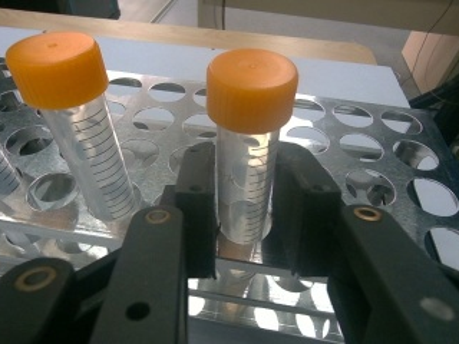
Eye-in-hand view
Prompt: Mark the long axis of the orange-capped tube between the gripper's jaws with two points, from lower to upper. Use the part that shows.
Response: (240, 250) and (252, 49)

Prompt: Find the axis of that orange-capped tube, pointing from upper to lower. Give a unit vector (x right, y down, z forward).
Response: x=0.00, y=0.68, z=0.74

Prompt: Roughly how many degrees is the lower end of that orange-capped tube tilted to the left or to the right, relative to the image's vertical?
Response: 3° to the left

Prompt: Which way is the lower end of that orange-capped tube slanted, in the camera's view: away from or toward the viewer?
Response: Away from the viewer

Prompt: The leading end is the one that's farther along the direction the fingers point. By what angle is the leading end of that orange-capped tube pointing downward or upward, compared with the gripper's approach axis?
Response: 60° downward

